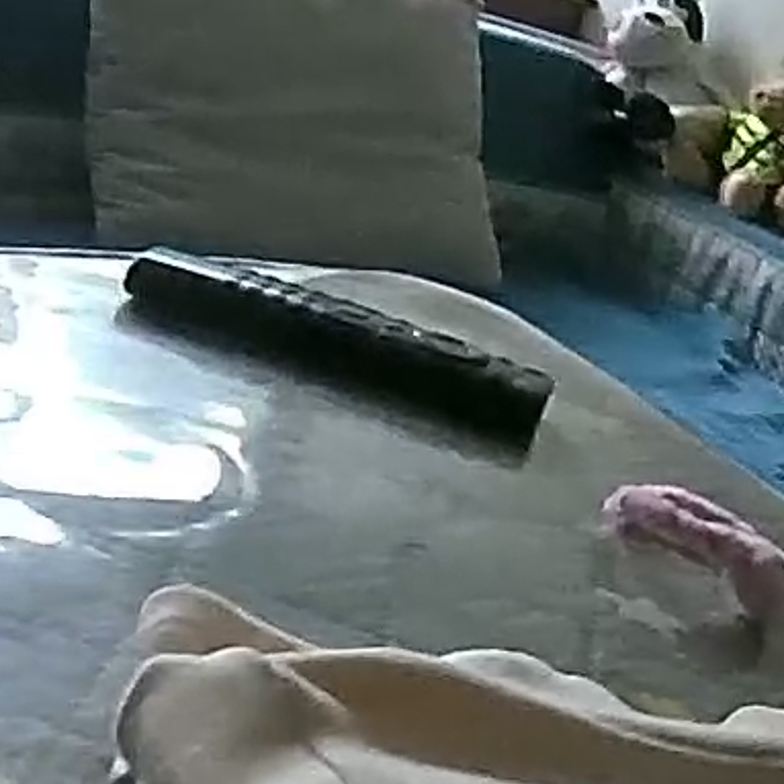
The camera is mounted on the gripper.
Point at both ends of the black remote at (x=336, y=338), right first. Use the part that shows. (x=543, y=414) and (x=125, y=271)
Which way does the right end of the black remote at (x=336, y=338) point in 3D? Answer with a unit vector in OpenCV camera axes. (0.94, 0.34, -0.10)
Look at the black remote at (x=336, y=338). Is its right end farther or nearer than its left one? nearer
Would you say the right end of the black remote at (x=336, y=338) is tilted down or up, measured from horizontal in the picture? down
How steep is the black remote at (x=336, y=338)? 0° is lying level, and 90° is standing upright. 1°
